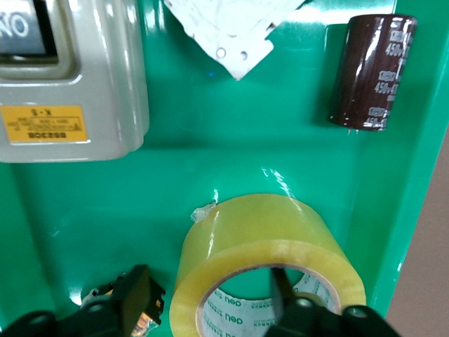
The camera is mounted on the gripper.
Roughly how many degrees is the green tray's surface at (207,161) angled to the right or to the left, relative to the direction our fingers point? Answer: 2° right
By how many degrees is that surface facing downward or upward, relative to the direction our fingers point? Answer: 18° down
